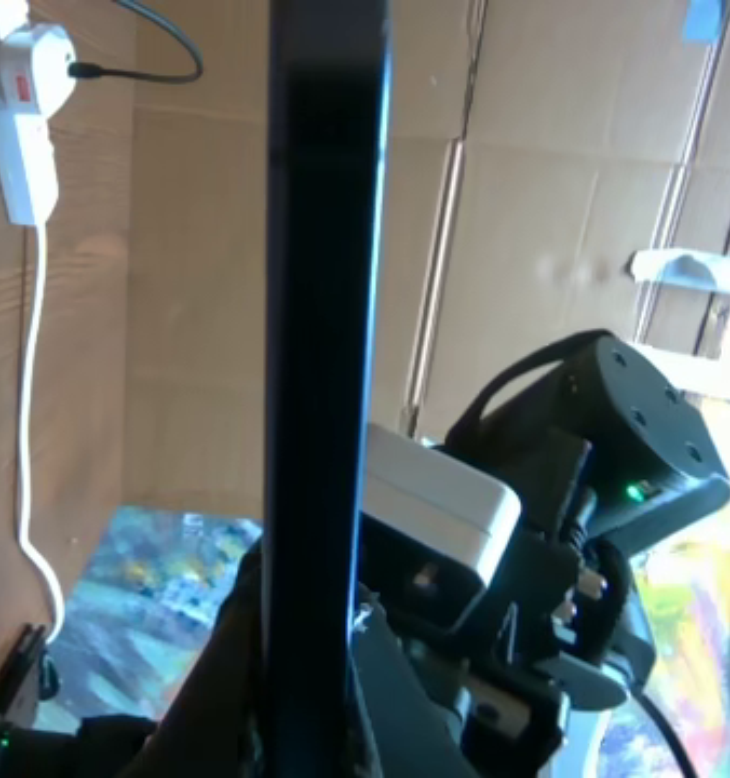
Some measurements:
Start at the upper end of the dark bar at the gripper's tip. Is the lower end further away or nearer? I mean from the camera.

Further away

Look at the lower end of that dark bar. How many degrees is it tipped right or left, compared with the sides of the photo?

Left by 2°

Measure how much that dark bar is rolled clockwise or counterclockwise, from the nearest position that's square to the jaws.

0°

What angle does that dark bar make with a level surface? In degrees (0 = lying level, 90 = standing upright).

4°

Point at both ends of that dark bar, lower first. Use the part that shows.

(300, 777) and (332, 0)

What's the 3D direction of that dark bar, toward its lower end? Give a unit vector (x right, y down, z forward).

[-0.06, 0.94, 0.33]

